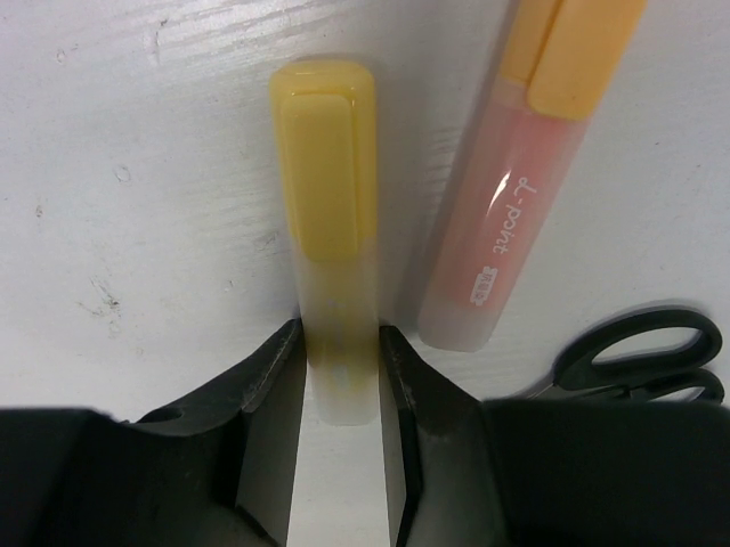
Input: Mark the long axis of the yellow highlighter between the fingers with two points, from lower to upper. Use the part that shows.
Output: (352,424) and (317,60)
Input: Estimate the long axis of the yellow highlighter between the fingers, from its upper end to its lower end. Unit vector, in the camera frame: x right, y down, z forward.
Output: [0.04, 0.78, 0.62]
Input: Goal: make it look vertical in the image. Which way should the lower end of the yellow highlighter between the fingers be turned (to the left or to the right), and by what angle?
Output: turn it left by 5 degrees
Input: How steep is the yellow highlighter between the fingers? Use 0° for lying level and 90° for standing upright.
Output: 4 degrees
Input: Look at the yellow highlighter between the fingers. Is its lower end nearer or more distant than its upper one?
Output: more distant
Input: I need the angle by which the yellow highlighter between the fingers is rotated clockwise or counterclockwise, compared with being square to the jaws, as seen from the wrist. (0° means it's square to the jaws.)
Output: CCW by 3 degrees
